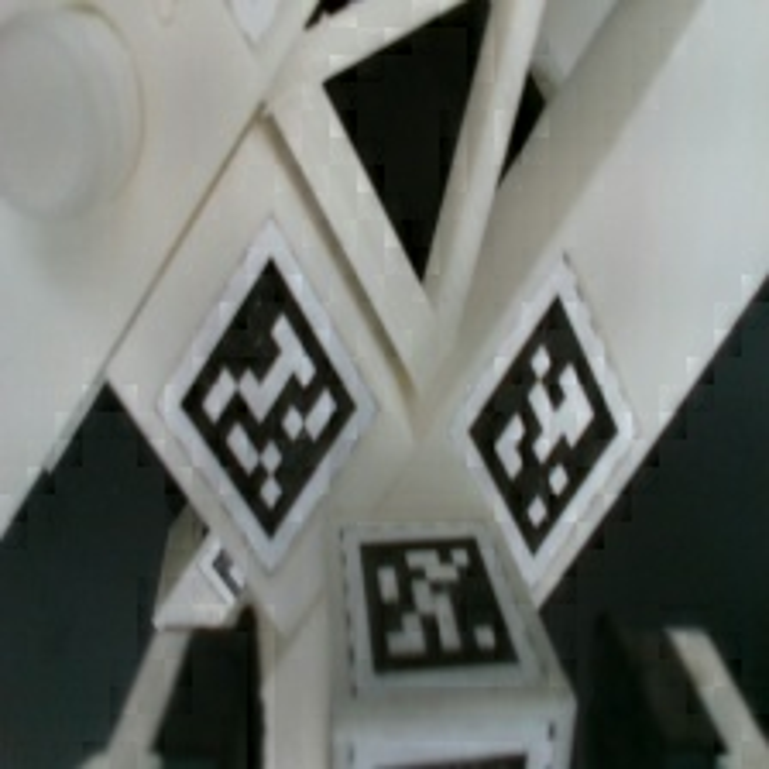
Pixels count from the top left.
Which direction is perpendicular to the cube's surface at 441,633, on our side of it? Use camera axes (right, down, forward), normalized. [0.05, -0.94, -0.35]
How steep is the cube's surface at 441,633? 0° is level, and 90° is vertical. 89 deg.
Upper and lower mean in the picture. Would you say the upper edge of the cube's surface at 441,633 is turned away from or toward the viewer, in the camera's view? Away.
